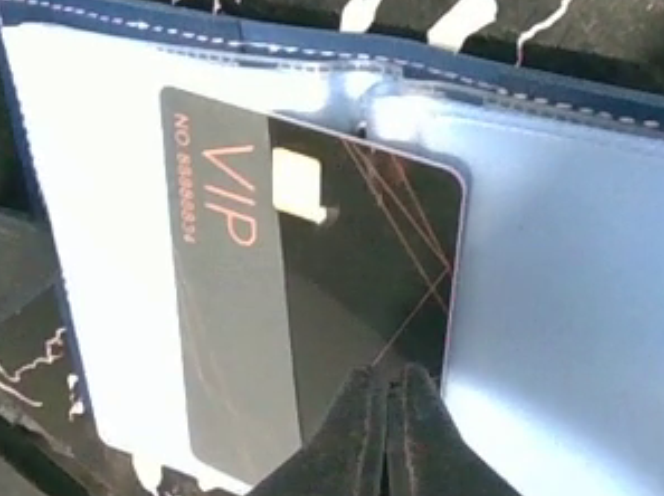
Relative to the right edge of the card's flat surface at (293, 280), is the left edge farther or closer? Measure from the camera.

farther

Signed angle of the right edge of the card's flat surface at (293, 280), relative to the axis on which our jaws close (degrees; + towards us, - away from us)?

28

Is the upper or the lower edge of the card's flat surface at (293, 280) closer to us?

upper

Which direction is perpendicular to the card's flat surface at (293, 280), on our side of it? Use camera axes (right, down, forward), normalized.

x=-0.51, y=0.46, z=-0.73

